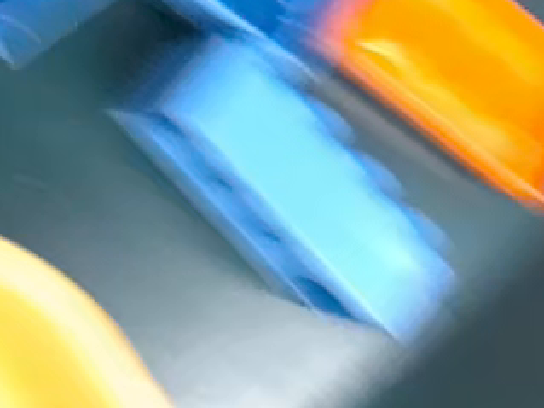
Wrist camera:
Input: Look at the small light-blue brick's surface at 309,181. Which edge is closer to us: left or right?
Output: Left
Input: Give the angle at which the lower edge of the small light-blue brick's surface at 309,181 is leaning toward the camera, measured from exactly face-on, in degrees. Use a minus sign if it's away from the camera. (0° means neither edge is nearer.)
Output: -2
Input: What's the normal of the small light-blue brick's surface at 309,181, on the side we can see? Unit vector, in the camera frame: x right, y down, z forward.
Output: [0.53, 0.04, -0.85]
